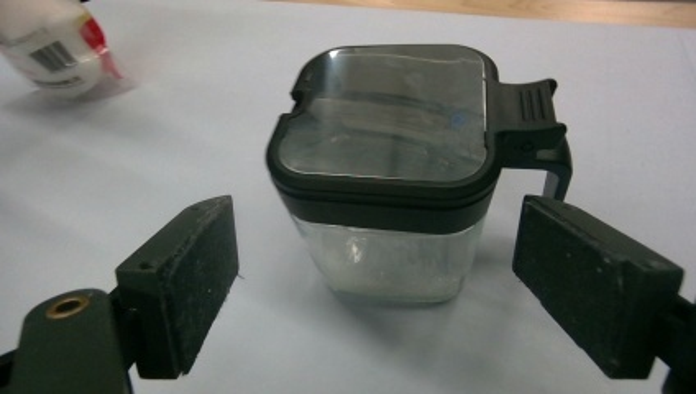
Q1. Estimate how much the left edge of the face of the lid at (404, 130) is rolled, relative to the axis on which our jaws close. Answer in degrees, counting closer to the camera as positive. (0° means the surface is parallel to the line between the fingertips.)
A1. -8

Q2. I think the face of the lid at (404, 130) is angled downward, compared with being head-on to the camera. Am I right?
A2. No.

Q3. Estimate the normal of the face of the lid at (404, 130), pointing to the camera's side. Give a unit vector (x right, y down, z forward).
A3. (-0.13, -0.54, -0.83)

